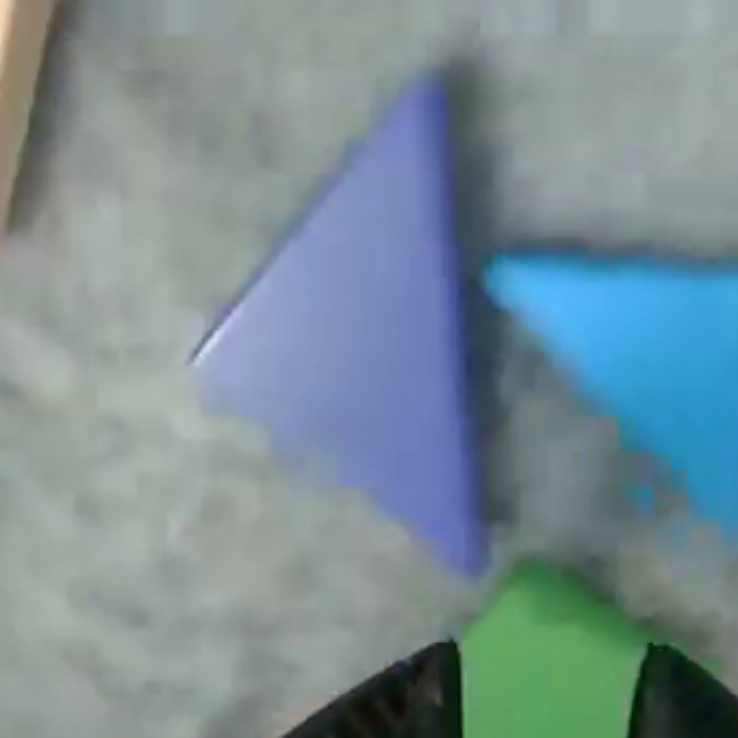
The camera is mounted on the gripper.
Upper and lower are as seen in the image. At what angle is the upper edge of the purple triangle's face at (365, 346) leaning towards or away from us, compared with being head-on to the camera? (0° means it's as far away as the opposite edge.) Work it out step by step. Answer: Normal (right, down, forward): x=-0.22, y=0.33, z=-0.92
Result: towards by 19°
